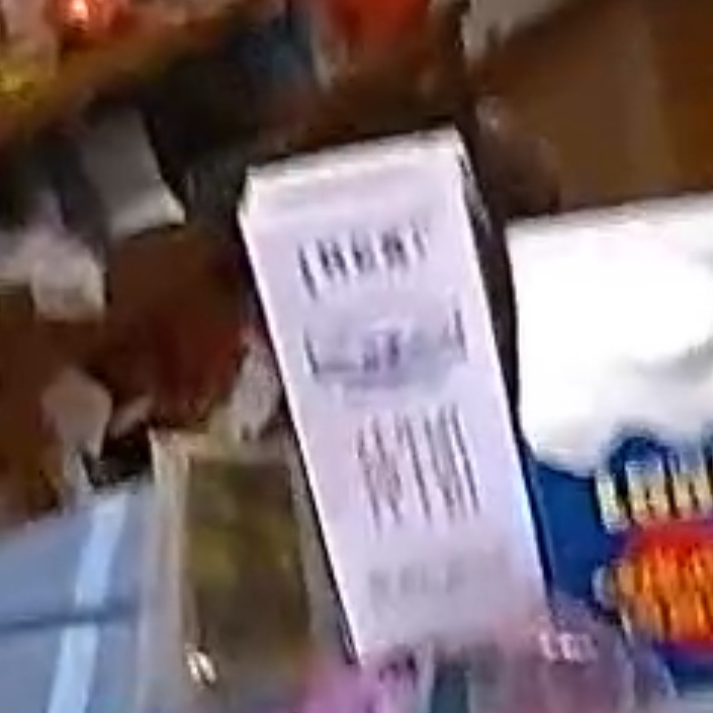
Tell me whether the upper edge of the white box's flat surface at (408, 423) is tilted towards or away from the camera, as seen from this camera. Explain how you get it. Normal (right, down, forward): (-0.05, 0.38, -0.93)
Result: Towards the camera
